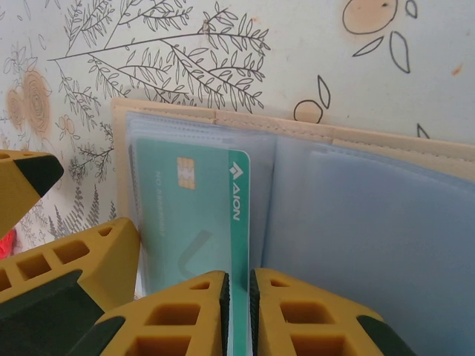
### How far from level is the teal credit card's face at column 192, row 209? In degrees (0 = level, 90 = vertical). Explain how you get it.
Normal (right, down, forward): [-0.53, 0.16, -0.83]
Up: [-0.59, 0.19, -0.78]
Result: 5 degrees.

